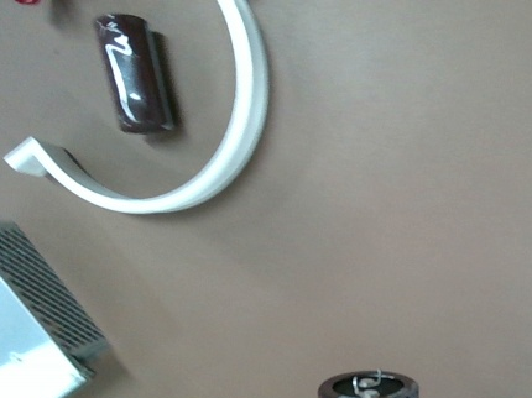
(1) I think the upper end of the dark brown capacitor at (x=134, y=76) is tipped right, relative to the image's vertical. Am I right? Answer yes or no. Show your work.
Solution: Ends: upper (x=121, y=14); lower (x=146, y=133)
Result: No.
